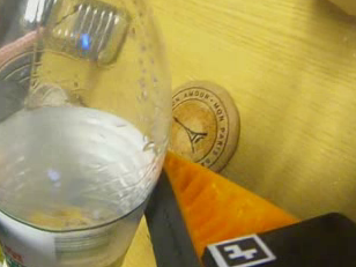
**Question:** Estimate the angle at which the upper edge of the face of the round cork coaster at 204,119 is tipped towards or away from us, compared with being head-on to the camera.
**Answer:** Away by 11°

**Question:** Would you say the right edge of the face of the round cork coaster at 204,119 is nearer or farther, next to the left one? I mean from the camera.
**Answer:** Nearer

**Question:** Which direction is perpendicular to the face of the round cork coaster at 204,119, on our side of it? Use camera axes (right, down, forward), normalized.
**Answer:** [-0.73, -0.12, -0.67]

